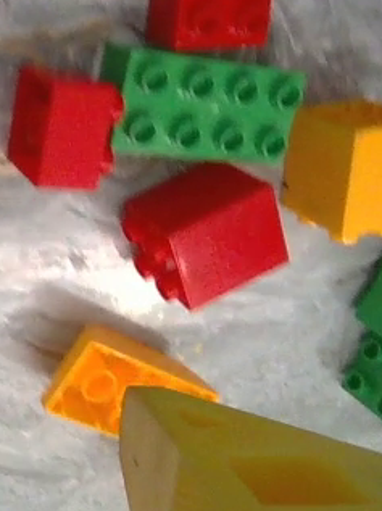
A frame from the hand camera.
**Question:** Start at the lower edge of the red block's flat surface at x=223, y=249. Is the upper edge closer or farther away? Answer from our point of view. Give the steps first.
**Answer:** Normal (right, down, forward): x=0.50, y=0.40, z=-0.77
Result: closer

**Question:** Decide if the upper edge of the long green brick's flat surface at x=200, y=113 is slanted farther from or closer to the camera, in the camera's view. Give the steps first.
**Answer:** Normal (right, down, forward): x=0.51, y=0.40, z=-0.76
Result: closer to the camera

